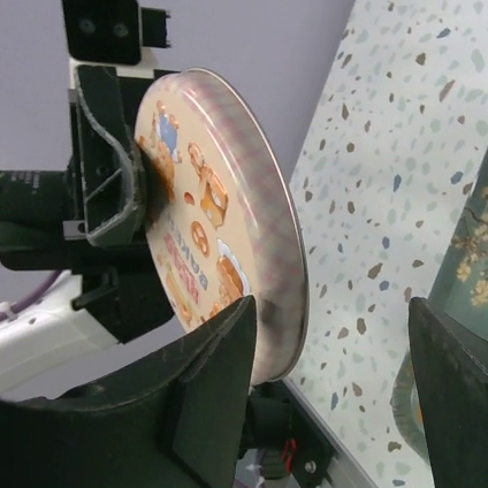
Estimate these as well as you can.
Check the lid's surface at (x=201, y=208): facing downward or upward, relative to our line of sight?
down
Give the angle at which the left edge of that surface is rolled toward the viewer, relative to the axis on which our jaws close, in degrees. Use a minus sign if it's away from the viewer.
-50
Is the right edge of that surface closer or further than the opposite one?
closer
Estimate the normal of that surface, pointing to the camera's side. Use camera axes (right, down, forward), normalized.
(-0.87, 0.24, -0.44)
